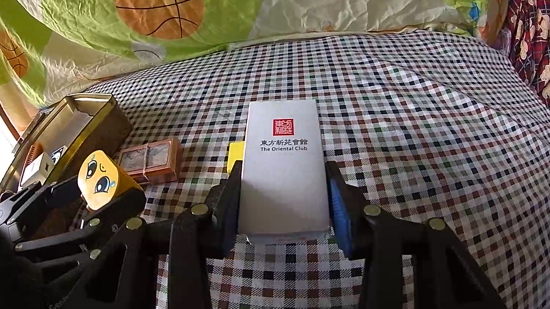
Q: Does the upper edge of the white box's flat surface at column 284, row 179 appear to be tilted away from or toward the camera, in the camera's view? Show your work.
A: Normal (right, down, forward): [-0.08, -0.46, -0.88]
Result: Away from the camera.
